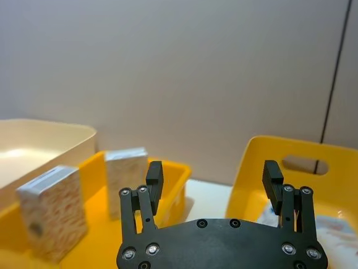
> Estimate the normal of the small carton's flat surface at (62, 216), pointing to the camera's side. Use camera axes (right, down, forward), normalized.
(0.94, 0.09, -0.34)
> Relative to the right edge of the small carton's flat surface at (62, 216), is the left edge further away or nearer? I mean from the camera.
nearer
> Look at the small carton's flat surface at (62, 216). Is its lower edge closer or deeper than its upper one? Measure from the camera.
deeper
